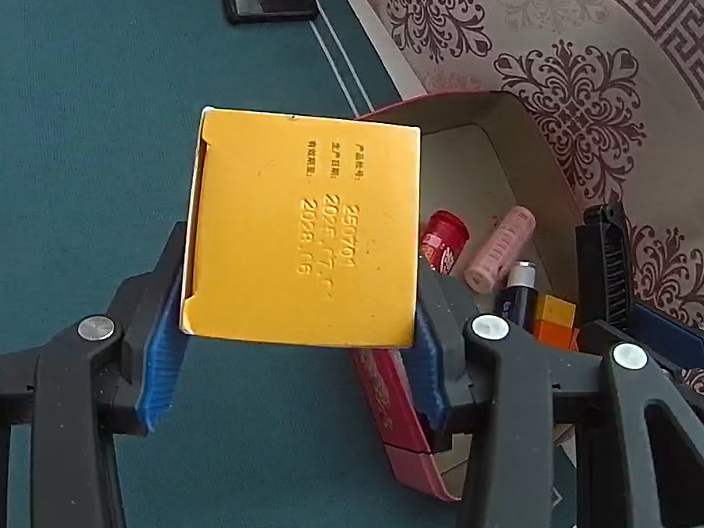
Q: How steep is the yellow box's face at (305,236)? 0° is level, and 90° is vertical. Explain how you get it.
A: Normal (right, down, forward): [0.17, 0.02, -0.98]
Up: [0.33, -0.20, -0.92]
Result: 16°
